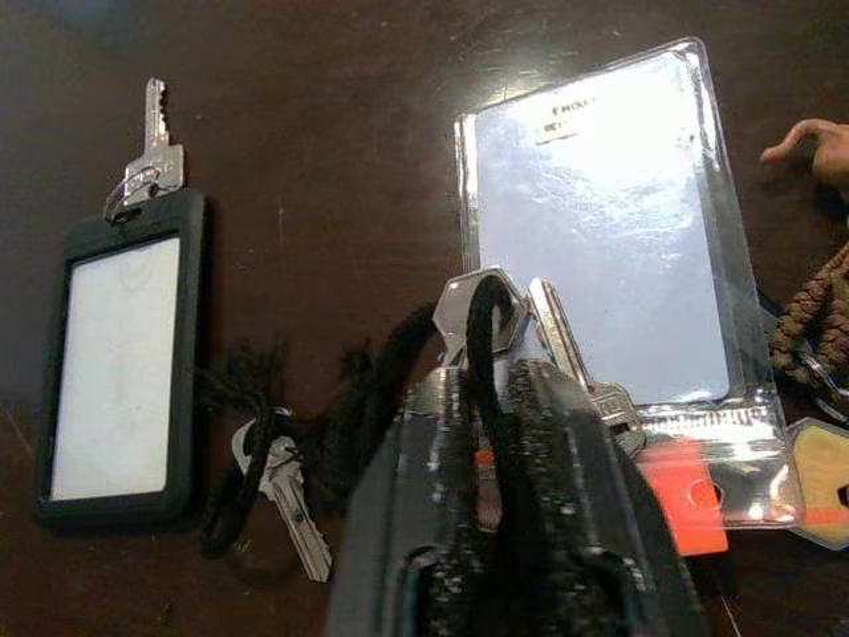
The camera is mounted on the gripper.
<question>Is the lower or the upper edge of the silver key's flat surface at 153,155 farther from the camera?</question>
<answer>upper</answer>
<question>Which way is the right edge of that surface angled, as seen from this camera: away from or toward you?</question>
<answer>toward</answer>
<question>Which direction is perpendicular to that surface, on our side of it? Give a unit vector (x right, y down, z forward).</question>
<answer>[-0.37, -0.25, -0.90]</answer>
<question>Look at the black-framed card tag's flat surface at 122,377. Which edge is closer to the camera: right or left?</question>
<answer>right</answer>
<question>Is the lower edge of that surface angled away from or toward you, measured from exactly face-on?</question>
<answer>toward</answer>
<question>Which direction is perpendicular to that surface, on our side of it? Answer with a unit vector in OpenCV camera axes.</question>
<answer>[-0.41, -0.22, -0.88]</answer>
